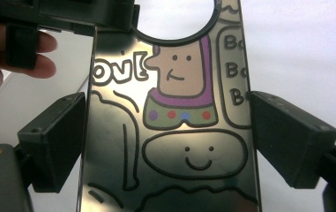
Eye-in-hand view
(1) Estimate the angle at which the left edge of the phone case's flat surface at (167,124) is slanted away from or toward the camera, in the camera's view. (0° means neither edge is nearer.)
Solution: 0 degrees
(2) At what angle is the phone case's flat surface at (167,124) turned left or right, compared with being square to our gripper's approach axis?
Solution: left by 5 degrees
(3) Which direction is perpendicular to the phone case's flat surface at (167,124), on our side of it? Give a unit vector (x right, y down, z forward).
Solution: x=0.01, y=-0.19, z=-0.98
